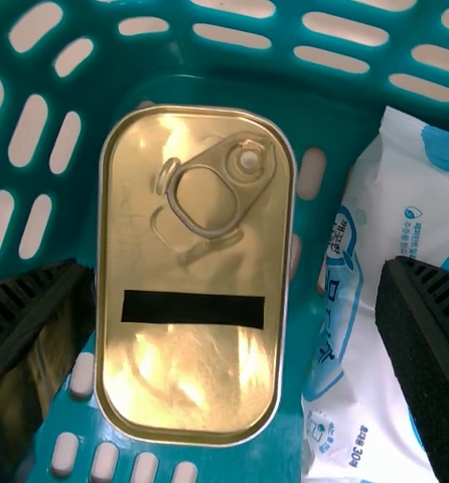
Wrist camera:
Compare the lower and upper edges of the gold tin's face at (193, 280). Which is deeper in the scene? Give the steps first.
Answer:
Normal (right, down, forward): x=-0.08, y=0.09, z=-0.99
Result: the lower edge
